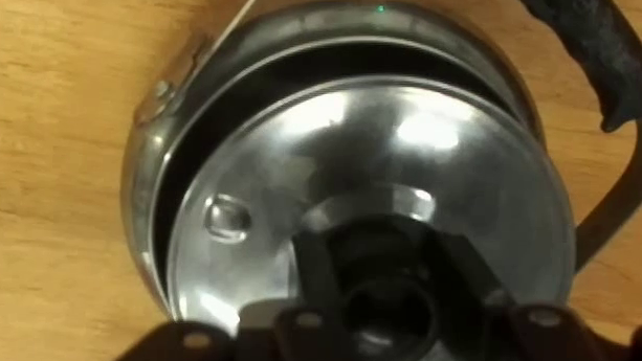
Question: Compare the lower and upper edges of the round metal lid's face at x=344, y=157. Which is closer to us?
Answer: the upper edge

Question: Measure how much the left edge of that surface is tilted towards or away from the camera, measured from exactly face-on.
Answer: 7 deg towards the camera

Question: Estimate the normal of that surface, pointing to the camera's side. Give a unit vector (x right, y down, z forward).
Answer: [0.09, 0.32, -0.94]

